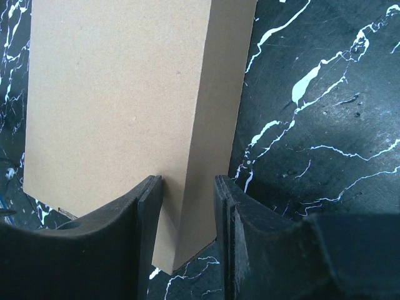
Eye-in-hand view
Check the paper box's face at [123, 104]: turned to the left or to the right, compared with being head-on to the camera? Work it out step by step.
Normal (right, down, forward): [-0.50, 0.04, -0.87]
Result: to the left

